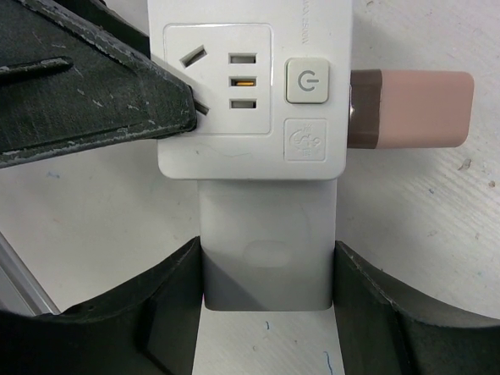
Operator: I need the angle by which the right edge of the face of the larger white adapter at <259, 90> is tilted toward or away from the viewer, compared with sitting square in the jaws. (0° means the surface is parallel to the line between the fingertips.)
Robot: 2 deg toward.
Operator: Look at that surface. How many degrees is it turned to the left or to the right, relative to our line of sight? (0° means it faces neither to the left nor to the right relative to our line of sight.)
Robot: 4 deg left.
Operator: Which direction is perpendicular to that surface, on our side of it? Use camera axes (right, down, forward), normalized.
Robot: [-0.09, 0.17, -0.98]
